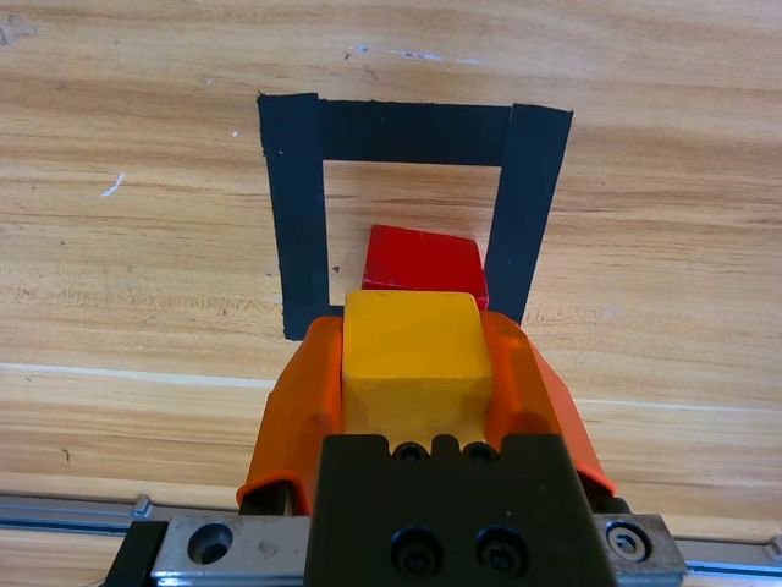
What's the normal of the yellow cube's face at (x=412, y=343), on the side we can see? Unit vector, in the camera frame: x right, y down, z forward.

x=0.04, y=-0.73, z=-0.68

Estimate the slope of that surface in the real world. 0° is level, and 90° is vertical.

81°

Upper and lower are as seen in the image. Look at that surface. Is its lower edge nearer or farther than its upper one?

Nearer

